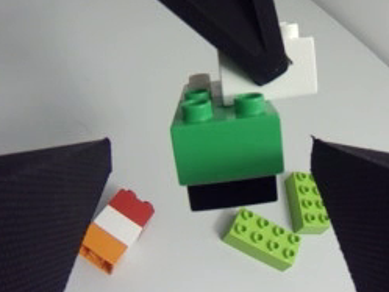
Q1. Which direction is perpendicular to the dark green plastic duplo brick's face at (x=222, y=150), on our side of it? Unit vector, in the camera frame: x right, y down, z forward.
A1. [-0.11, 0.32, -0.94]

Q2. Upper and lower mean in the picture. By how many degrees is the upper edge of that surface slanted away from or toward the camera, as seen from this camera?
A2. 19° toward the camera

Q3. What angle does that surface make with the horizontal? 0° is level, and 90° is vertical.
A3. 59°

